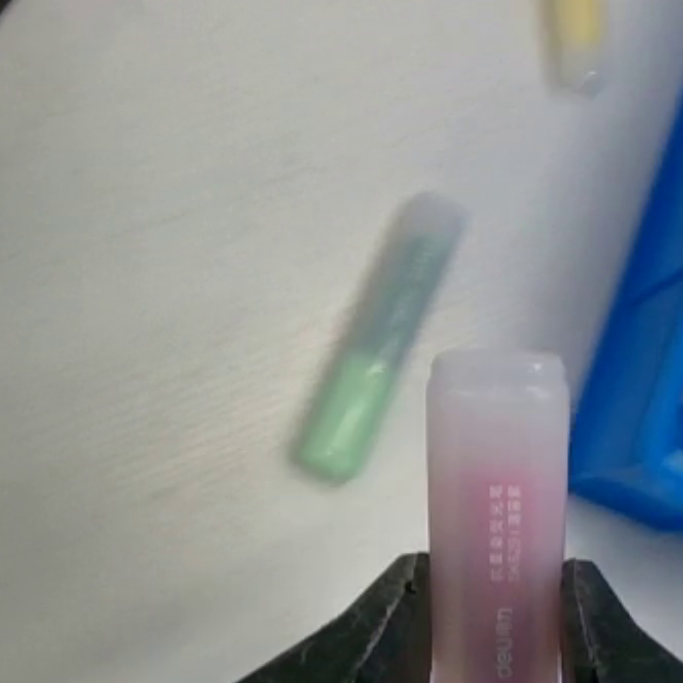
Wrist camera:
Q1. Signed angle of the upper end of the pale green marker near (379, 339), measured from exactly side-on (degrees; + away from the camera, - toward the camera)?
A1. 20

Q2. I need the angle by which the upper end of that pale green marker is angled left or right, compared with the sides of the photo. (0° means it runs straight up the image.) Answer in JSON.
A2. {"direction": "right", "degrees": 24}

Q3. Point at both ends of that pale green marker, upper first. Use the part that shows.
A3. (441, 197) and (319, 476)

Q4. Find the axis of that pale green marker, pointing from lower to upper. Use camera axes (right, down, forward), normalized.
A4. x=0.40, y=-0.87, z=0.31

